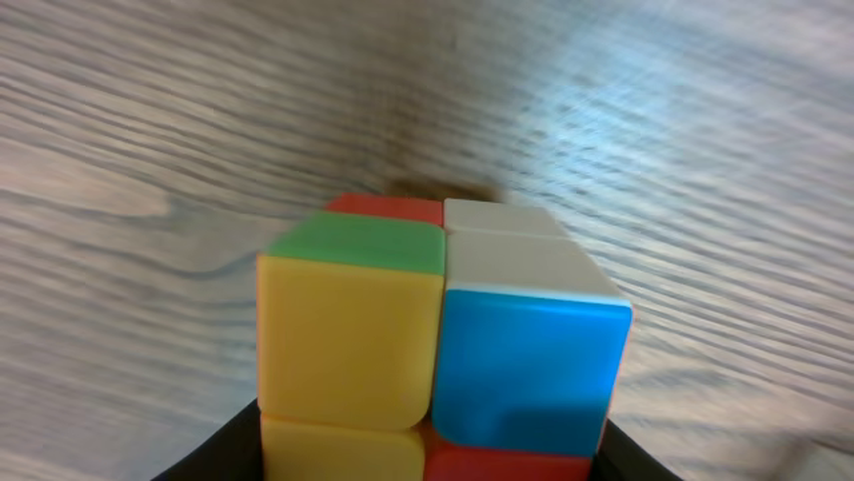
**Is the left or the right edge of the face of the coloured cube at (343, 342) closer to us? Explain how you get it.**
Normal (right, down, forward): (-0.08, 0.27, -0.96)
Result: Right.

